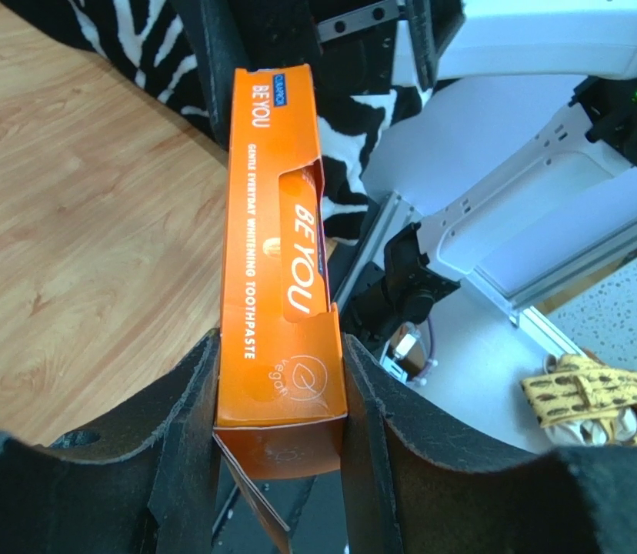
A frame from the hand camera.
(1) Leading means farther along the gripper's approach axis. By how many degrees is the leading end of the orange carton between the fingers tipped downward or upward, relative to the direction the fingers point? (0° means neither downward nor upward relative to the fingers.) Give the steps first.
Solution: Ends: upper (275, 66); lower (279, 478)
Axis, lower to upper (right, down, forward): [-0.05, -0.80, 0.59]
Fingers: [-0.03, -0.76, 0.65]
Result: upward by 4°
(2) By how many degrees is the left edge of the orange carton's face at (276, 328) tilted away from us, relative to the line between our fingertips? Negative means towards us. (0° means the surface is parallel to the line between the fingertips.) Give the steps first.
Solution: Normal (right, down, forward): [0.02, -0.62, -0.79]
Line between the fingertips: [1.00, 0.01, 0.06]
Result: 2
